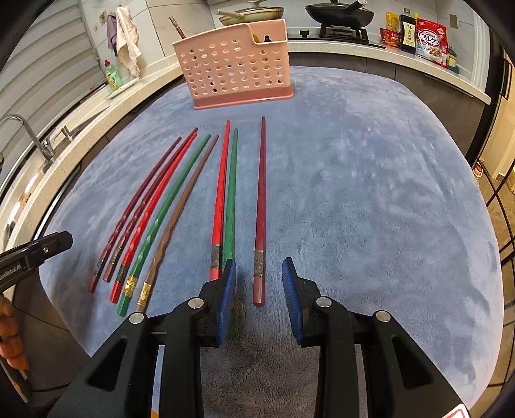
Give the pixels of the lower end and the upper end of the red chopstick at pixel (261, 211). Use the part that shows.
(258, 306) and (263, 116)
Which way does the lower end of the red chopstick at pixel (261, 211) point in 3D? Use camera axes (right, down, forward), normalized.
(-0.03, 0.80, -0.60)
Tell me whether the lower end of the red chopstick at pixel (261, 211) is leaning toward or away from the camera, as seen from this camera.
toward the camera
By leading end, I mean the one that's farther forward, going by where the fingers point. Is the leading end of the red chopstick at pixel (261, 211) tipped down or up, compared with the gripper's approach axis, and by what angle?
up by 41°
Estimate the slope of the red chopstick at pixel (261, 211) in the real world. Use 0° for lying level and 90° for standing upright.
1°
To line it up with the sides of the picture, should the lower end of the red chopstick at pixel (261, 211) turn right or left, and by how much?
turn it right by 2°
